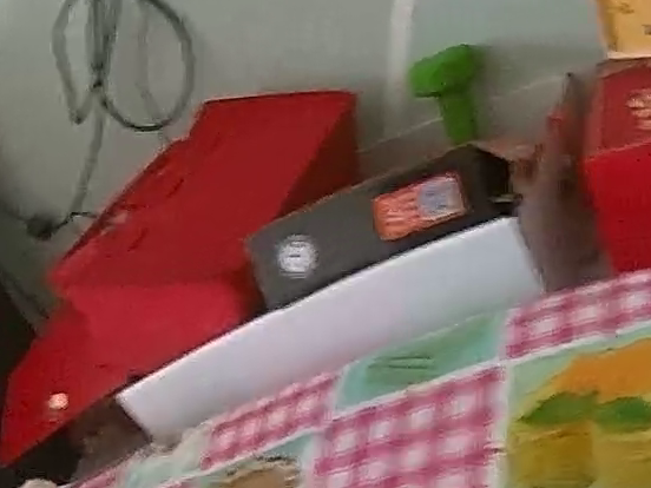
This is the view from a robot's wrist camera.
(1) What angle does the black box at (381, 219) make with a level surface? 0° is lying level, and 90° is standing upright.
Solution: 4°
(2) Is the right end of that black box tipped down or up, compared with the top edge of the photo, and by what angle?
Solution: up by 22°
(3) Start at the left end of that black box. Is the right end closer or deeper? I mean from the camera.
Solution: closer
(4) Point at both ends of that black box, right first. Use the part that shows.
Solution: (510, 173) and (255, 274)
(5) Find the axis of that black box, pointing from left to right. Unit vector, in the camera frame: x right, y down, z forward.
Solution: [0.86, -0.32, -0.39]
